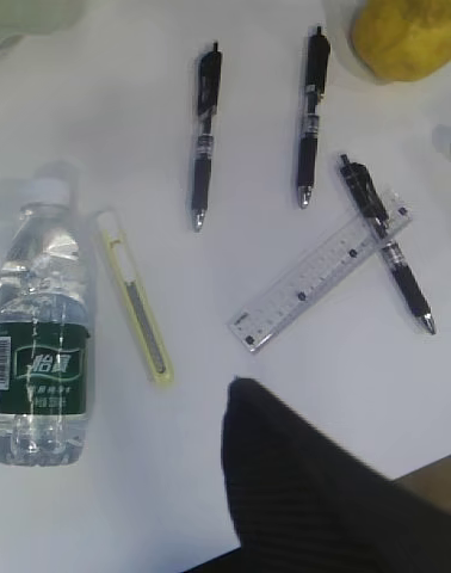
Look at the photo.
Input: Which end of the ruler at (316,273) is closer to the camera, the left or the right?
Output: The left end
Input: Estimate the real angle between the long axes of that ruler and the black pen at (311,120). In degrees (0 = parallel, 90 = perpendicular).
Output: 40 deg
